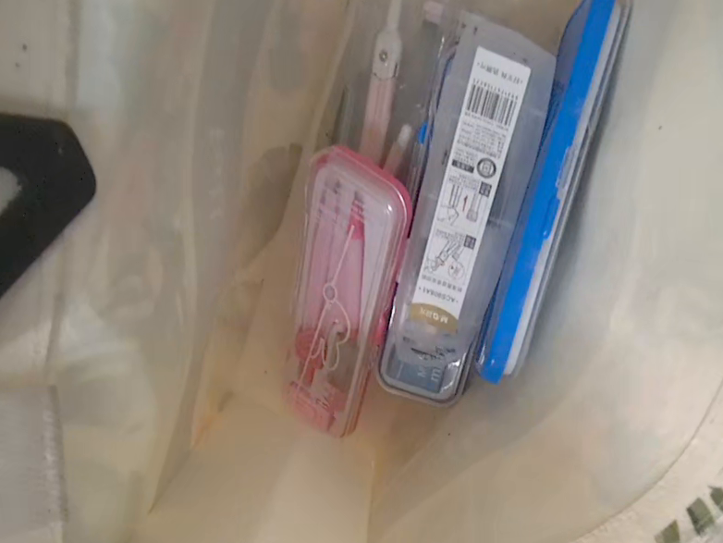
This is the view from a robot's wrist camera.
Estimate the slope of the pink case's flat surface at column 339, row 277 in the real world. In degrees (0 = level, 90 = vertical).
27 deg
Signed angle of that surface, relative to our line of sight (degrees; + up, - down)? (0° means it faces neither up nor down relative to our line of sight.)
-11
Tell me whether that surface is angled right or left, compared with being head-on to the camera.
left
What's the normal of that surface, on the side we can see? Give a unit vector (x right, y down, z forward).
x=-0.55, y=0.15, z=-0.82
